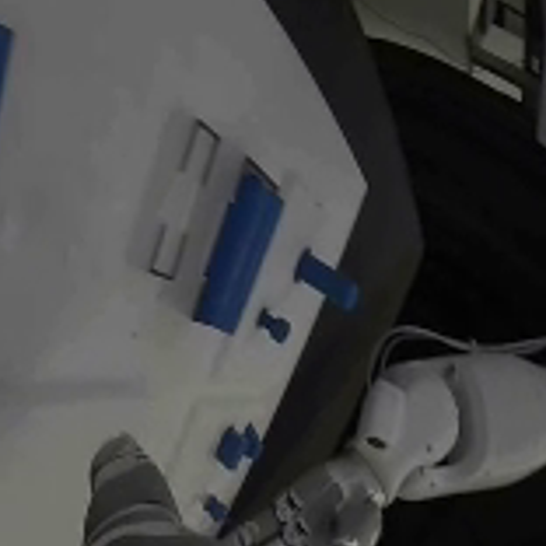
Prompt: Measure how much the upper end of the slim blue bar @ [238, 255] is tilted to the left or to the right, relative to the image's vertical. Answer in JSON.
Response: {"direction": "right", "degrees": 20}

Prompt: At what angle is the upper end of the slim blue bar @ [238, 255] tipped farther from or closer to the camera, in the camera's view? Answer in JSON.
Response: {"direction": "none", "degrees": 0}

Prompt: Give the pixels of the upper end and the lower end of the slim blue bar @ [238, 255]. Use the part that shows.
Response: [265, 179] and [212, 328]

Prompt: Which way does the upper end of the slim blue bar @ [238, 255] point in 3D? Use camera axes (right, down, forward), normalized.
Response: [0.44, -0.90, 0.00]

